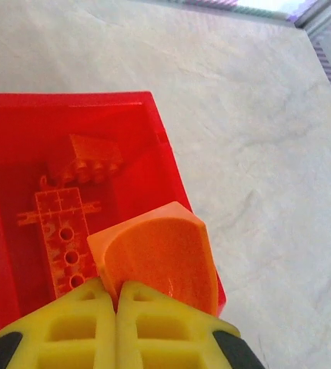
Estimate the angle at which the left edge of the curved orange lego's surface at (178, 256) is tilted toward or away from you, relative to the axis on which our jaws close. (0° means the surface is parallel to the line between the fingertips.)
4 degrees toward.
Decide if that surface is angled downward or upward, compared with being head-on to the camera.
Down.
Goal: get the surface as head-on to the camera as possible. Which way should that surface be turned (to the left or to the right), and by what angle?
Turn it 16 degrees left.
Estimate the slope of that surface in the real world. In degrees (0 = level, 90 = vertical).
32 degrees.
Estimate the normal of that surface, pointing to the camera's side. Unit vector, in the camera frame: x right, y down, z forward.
x=0.23, y=0.11, z=-0.97
